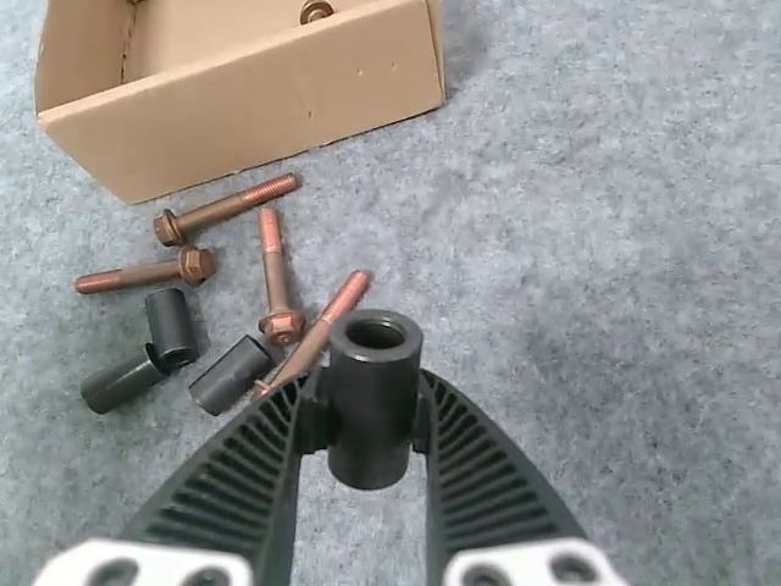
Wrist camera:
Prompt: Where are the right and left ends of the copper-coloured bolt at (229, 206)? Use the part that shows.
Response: (297, 179) and (156, 235)

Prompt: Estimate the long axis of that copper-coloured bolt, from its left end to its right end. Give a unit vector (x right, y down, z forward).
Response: x=0.92, y=-0.39, z=0.09

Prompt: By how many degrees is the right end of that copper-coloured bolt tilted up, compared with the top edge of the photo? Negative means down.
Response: 21

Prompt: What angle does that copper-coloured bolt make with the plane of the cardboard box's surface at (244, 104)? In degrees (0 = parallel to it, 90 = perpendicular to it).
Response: 11°

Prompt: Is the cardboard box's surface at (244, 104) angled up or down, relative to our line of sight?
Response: down

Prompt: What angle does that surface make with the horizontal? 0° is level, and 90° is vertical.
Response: 90°

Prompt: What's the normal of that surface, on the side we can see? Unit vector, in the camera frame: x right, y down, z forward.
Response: x=0.20, y=0.87, z=-0.46

